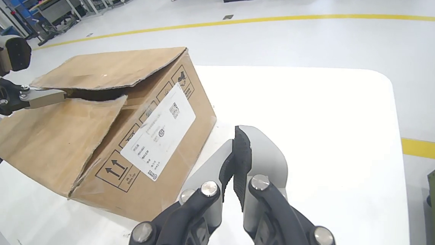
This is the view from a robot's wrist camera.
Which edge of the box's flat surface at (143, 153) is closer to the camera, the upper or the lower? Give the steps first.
Normal (right, down, forward): [0.87, 0.13, -0.47]
Result: upper
